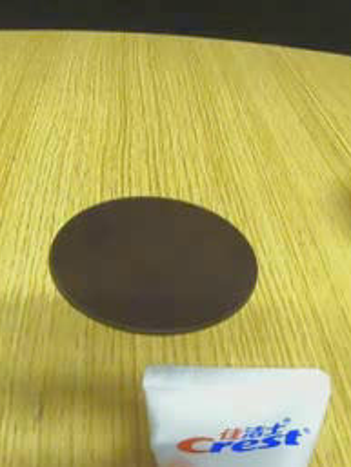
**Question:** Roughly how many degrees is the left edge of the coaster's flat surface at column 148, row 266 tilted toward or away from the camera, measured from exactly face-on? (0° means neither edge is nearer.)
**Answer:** 8° toward the camera

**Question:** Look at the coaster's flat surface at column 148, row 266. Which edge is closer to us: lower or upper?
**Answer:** The lower edge

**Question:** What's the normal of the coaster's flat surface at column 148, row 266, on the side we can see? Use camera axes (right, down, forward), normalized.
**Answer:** x=0.13, y=-0.75, z=-0.65

